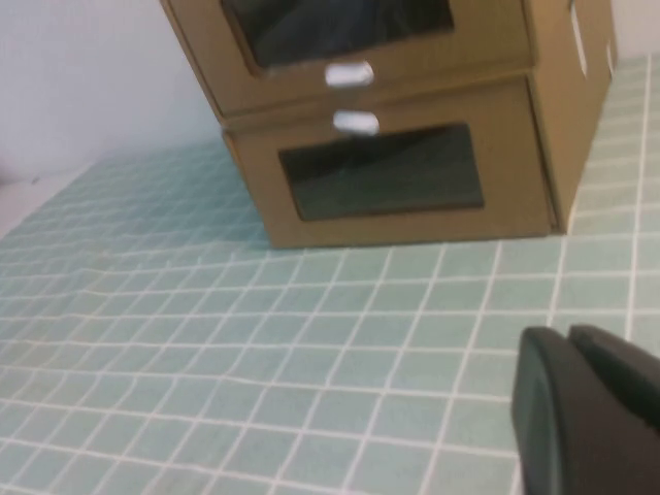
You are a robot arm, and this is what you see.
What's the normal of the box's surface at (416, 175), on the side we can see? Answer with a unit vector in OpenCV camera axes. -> [-0.44, 0.60, -0.67]
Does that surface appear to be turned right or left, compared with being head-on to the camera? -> Left.
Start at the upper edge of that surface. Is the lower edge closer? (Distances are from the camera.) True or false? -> False.
